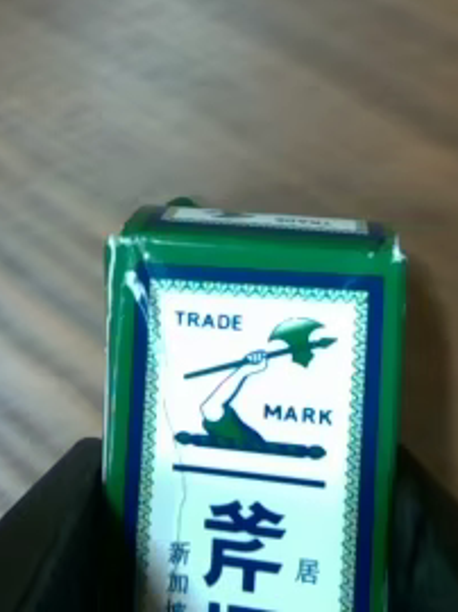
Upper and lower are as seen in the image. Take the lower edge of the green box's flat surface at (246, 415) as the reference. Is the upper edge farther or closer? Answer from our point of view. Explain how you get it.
Normal (right, down, forward): [-0.09, 0.13, -0.99]
Result: Closer
